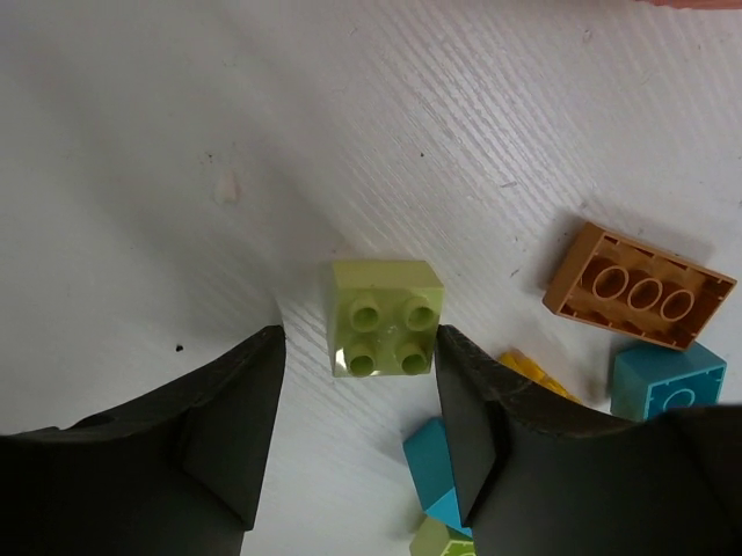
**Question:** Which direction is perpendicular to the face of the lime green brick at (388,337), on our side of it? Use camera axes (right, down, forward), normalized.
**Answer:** [0.16, 0.40, -0.90]

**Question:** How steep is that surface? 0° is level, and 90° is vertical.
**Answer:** 2 degrees.

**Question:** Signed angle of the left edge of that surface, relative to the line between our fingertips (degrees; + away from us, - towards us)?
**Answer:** -9

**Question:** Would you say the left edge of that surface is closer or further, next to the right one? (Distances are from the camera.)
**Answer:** Closer.

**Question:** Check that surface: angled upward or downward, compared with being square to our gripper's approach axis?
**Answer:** Up.

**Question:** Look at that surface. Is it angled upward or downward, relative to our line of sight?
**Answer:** Down.

